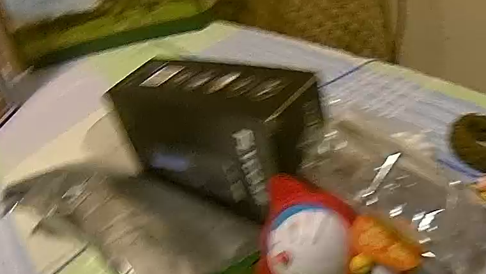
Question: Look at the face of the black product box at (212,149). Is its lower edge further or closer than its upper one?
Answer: further

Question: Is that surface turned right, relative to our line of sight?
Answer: no

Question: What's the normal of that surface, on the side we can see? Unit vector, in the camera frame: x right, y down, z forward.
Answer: [-0.64, 0.50, -0.59]

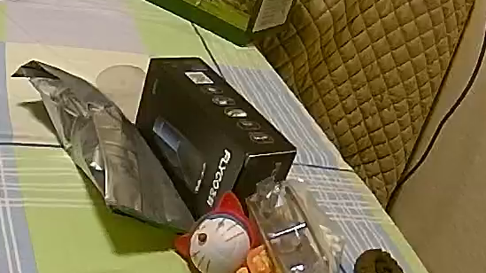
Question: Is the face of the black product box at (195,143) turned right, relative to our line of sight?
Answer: no

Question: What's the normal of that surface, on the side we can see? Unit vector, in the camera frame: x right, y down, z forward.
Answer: [-0.77, 0.00, -0.64]

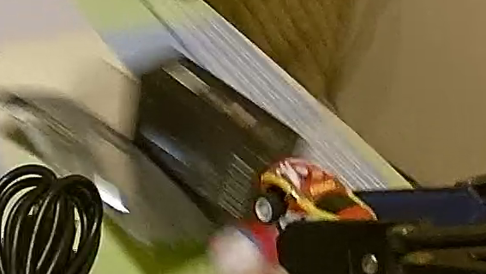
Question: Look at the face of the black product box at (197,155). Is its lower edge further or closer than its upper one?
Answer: further

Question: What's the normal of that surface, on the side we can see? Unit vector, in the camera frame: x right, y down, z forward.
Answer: [-0.64, 0.28, -0.72]

